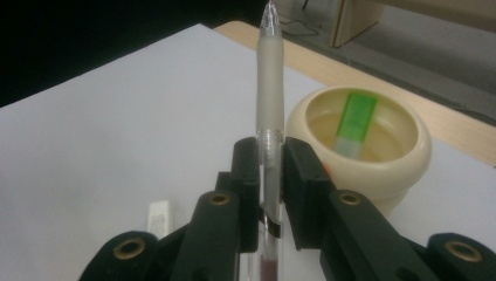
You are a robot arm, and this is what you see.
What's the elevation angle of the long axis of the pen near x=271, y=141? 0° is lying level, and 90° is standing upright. 35°
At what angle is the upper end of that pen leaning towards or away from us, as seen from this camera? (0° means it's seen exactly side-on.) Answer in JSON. {"direction": "away", "degrees": 9}
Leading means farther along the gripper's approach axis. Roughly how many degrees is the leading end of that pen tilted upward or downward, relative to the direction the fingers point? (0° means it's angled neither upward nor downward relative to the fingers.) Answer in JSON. {"direction": "up", "degrees": 66}
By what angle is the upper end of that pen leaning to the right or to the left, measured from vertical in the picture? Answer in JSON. {"direction": "none", "degrees": 0}
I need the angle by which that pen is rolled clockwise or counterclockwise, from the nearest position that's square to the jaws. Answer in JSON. {"direction": "none", "degrees": 0}
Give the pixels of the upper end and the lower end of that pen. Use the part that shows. x=270, y=1 and x=271, y=280
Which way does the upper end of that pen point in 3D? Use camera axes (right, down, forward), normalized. [0.01, -0.99, 0.12]
